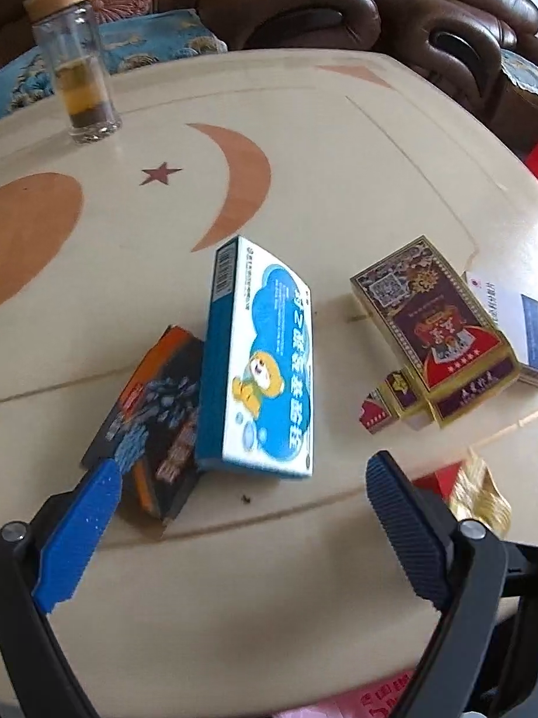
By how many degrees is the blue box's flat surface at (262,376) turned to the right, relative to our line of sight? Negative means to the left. 49
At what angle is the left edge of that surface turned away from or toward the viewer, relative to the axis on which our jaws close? Toward by 44 degrees
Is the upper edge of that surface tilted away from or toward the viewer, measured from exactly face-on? Away
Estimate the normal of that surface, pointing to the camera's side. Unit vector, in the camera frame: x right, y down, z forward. x=0.75, y=-0.24, z=-0.62
